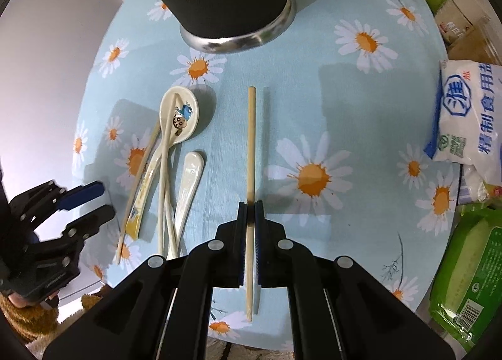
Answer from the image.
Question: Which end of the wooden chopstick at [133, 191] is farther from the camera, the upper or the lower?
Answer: Lower.

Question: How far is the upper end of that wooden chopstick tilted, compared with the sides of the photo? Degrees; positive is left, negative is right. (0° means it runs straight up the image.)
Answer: -17

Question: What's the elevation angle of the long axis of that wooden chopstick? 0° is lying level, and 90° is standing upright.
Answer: 0 degrees.

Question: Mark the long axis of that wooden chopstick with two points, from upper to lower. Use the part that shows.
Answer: [160, 121] and [116, 264]

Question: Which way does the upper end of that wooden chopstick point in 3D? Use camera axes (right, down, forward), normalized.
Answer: [0.46, -0.88, -0.15]

